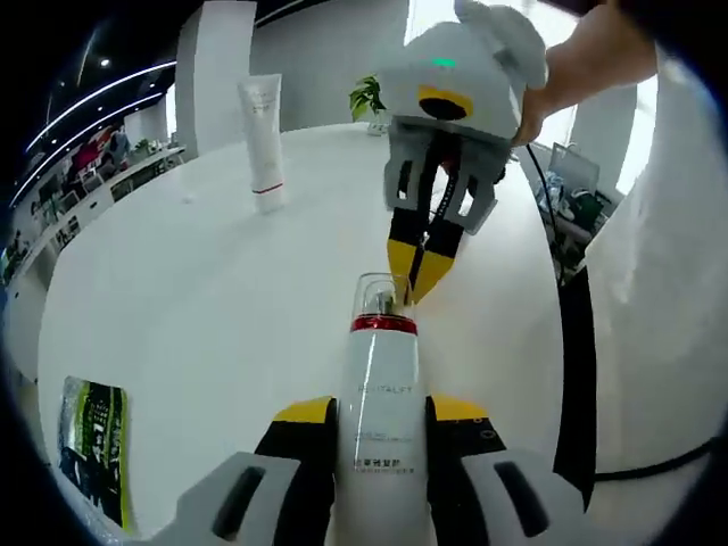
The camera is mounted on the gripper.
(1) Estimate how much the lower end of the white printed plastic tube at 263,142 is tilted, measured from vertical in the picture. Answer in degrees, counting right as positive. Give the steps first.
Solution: Ends: lower 272,210; upper 260,74
Result: 5
